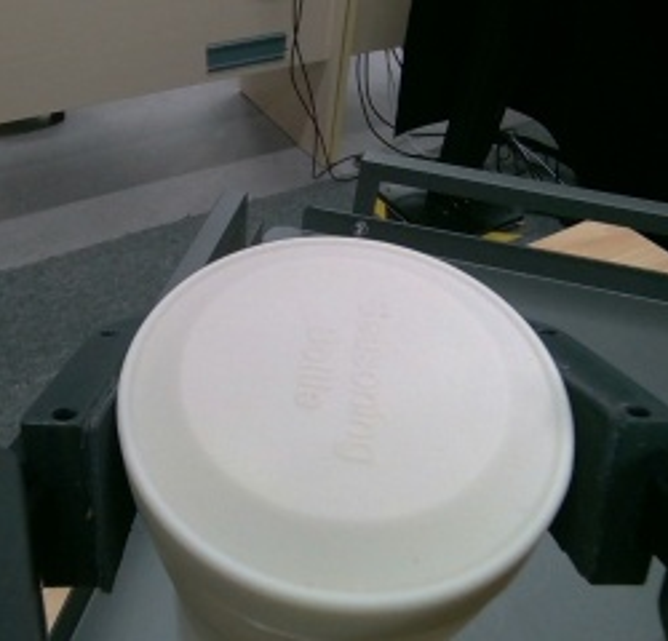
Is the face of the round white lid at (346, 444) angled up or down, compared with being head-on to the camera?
Up
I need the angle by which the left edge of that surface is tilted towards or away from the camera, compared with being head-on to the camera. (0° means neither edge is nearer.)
Towards the camera by 10°
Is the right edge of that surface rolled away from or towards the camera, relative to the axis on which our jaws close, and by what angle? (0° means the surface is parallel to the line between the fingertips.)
Away from the camera by 2°
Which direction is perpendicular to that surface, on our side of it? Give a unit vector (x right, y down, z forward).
[0.12, -0.67, -0.73]
